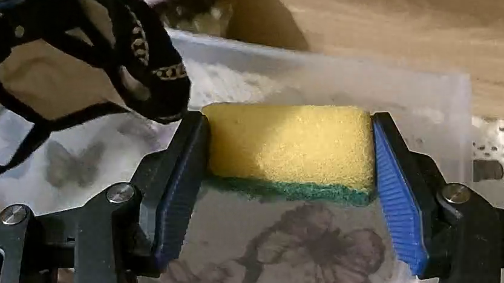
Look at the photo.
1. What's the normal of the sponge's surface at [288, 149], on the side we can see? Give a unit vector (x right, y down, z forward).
(-0.17, -0.34, -0.93)
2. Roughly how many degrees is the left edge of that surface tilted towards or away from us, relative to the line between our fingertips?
away from us by 5 degrees
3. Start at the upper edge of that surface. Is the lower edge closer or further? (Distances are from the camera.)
closer
